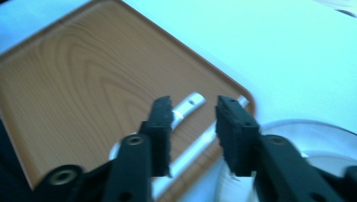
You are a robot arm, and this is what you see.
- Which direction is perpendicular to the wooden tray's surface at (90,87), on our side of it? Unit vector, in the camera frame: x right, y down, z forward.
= x=-0.11, y=-0.46, z=-0.88
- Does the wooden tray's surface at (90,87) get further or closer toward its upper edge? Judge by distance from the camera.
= Further
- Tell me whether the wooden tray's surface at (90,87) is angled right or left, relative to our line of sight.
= Left
